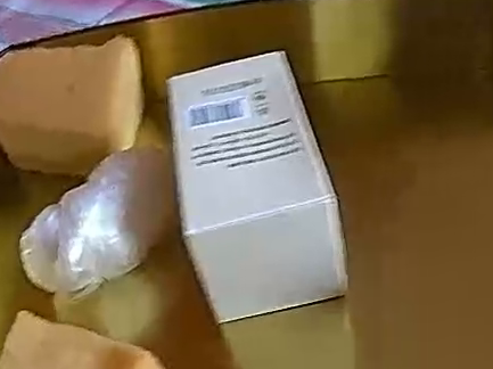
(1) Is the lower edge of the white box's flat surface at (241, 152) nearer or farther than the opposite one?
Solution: Nearer
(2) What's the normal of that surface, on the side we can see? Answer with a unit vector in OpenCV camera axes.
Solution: x=-0.19, y=-0.72, z=-0.67
